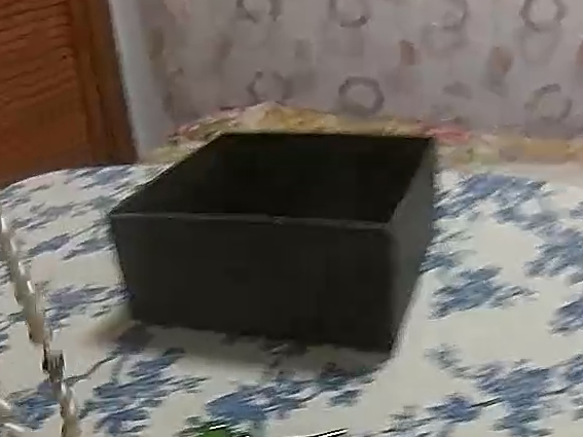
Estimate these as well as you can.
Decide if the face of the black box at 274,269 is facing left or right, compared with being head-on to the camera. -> Left.
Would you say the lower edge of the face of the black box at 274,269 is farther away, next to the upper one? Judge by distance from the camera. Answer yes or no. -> Yes.
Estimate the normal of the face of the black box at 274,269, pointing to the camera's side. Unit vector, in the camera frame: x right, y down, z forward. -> (-0.33, 0.42, -0.85)
